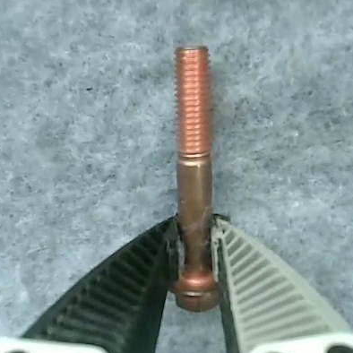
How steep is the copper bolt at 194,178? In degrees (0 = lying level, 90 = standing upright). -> 1 deg.
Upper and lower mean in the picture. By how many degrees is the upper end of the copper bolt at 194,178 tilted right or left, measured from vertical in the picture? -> 1 deg left.
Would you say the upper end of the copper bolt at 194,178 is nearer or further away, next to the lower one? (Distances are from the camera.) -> Nearer.
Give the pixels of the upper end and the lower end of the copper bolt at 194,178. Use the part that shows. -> 192,46 and 196,311
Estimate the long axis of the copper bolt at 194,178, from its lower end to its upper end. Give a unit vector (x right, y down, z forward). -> (-0.03, -0.96, -0.29)
